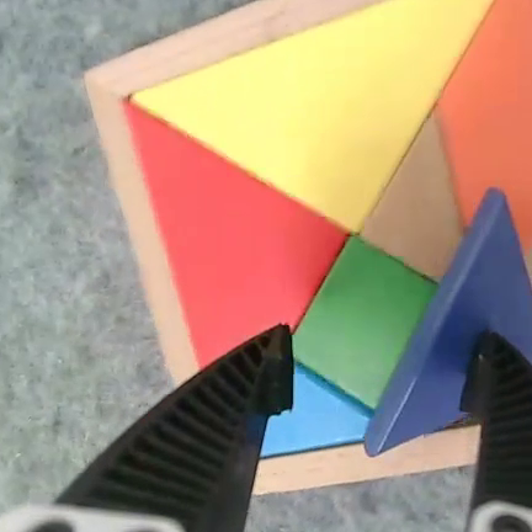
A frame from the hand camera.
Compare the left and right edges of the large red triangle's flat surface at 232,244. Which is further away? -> the left edge
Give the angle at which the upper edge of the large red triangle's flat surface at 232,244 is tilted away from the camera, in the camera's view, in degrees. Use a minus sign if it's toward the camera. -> -8
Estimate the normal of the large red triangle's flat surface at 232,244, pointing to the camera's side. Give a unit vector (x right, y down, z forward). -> (-0.38, 0.16, -0.91)
